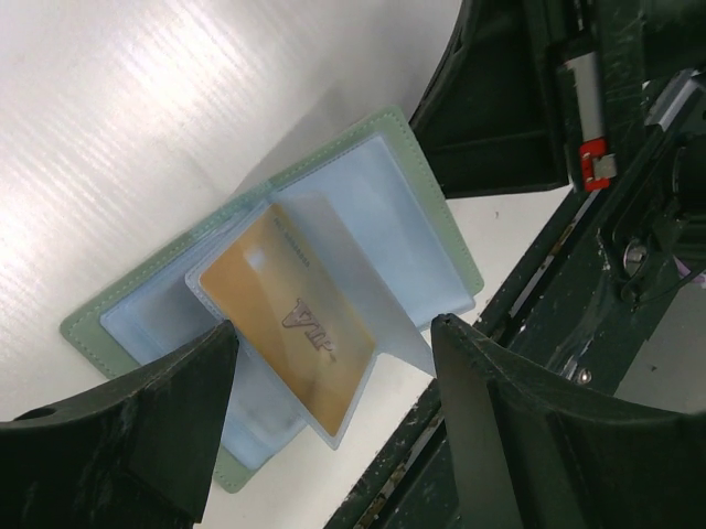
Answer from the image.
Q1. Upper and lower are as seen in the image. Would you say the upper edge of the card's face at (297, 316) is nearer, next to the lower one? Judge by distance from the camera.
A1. nope

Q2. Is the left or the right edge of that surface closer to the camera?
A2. left

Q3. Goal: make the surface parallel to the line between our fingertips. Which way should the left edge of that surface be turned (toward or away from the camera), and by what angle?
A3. turn it 48° away from the camera

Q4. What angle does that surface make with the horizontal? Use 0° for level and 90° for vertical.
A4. 26°

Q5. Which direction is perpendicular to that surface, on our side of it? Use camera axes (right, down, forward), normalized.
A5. (0.74, -0.19, -0.65)

